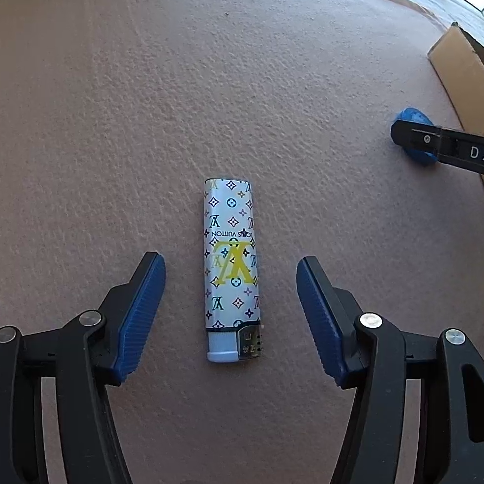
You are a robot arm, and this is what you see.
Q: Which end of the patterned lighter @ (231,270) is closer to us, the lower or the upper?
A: lower
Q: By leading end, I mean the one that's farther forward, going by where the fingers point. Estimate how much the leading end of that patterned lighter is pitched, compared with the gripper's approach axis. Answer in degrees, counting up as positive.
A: 48
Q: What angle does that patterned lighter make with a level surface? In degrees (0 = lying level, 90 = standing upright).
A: 0 degrees
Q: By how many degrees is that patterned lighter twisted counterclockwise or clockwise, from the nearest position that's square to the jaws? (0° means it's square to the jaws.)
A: 4 degrees counterclockwise
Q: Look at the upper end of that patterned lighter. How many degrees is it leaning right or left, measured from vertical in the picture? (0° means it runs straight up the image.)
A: 3 degrees left
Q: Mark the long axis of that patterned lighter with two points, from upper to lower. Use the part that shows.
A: (226,178) and (236,361)
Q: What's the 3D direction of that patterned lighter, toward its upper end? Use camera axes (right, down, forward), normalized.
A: (-0.06, -0.97, 0.25)
